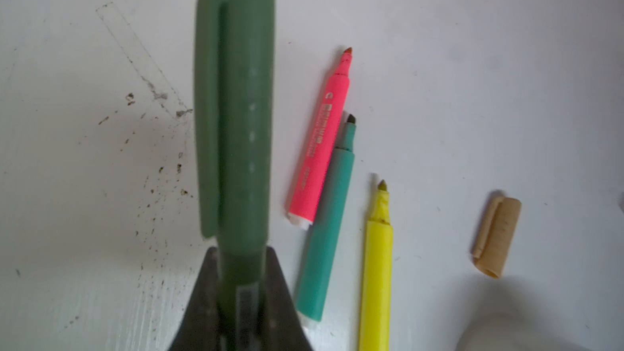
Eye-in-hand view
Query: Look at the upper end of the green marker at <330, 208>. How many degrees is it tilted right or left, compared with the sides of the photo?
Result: 12 degrees right
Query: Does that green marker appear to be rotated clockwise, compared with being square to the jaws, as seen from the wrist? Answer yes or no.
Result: Yes
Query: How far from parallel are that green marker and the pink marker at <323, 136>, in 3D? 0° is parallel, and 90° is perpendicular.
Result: 2 degrees
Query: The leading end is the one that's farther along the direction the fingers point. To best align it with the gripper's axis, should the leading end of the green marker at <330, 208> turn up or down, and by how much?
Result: Turn it 47 degrees down
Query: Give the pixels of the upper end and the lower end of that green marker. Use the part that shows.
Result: <351, 114> and <306, 317>
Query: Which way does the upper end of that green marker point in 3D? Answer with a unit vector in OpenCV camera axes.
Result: [0.27, -0.95, 0.15]
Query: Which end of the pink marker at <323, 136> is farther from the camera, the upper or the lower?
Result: Upper
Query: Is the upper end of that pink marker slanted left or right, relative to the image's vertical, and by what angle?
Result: 15 degrees right
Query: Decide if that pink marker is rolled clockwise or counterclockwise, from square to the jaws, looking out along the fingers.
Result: Clockwise
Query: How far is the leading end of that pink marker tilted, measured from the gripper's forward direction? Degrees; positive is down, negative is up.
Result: -46
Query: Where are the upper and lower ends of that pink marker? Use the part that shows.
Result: <347, 47> and <298, 226>
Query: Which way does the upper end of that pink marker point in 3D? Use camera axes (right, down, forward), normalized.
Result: [0.30, -0.94, 0.18]
